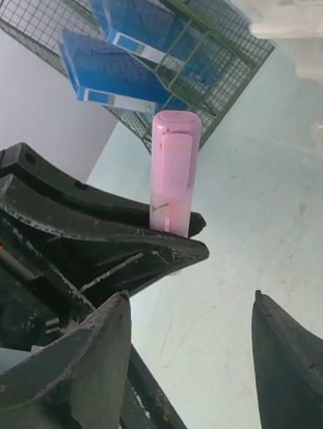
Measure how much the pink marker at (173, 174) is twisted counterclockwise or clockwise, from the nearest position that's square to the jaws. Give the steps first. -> Ends: upper (177, 111); lower (169, 235)
Axis, lower to upper (right, down, forward): [0.03, -0.70, -0.71]
Fingers: [0.05, -0.73, 0.68]
Result: Clockwise by 5 degrees.
